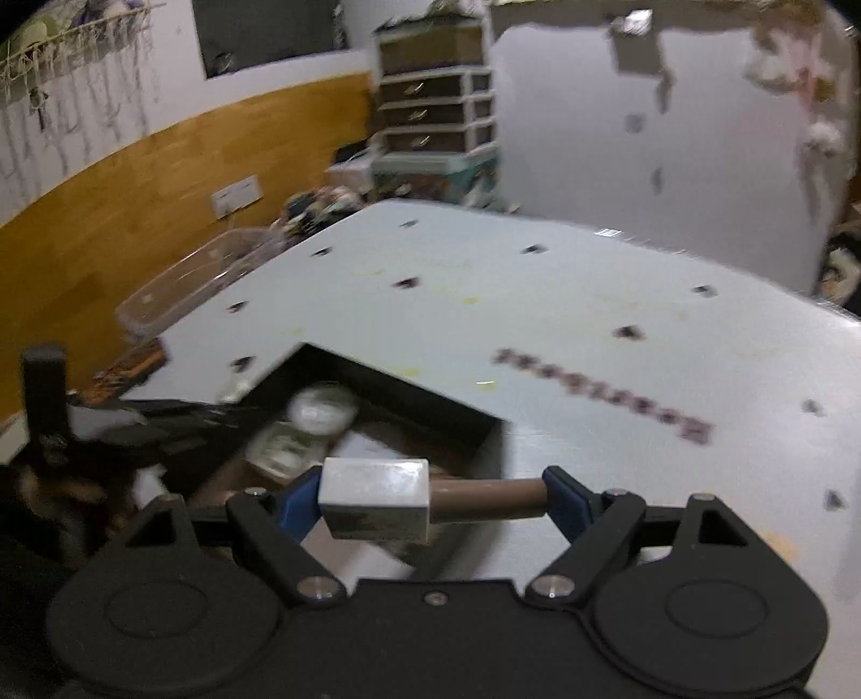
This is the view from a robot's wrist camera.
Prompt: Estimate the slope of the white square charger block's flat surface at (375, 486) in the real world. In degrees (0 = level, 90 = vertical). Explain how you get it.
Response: Normal (right, down, forward): [0.00, -0.81, -0.58]
Up: [-0.13, -0.77, -0.62]
Result: 9 degrees

